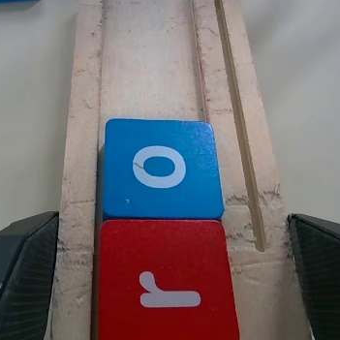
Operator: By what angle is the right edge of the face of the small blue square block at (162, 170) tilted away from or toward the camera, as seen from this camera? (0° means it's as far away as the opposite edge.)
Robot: away by 6 degrees
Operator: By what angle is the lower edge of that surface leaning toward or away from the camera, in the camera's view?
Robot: toward by 37 degrees
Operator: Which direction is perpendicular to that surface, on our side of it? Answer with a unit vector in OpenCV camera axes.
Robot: [0.10, -0.61, -0.79]
